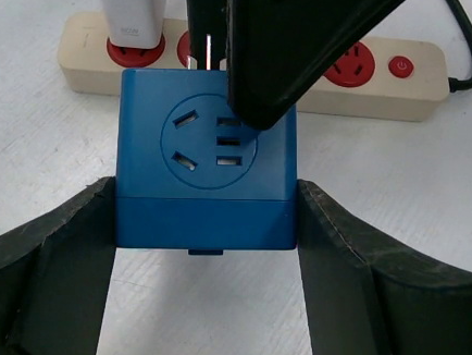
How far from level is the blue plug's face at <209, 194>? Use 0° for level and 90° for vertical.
14°
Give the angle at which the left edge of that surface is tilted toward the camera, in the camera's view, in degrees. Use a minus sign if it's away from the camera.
0
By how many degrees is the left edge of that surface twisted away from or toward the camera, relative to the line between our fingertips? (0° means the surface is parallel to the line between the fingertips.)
toward the camera by 3°
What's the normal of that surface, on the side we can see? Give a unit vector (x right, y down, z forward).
x=0.07, y=-0.08, z=-0.99
